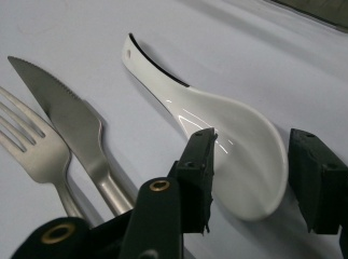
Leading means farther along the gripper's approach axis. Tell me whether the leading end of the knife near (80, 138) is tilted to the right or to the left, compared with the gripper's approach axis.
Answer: Left.
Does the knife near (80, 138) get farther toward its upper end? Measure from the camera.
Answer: Yes.
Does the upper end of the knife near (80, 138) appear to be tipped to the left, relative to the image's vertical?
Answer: Yes.
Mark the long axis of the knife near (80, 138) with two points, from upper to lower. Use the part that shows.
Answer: (25, 52) and (126, 211)
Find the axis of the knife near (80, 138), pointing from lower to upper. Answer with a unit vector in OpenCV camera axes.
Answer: (-0.56, -0.63, 0.53)
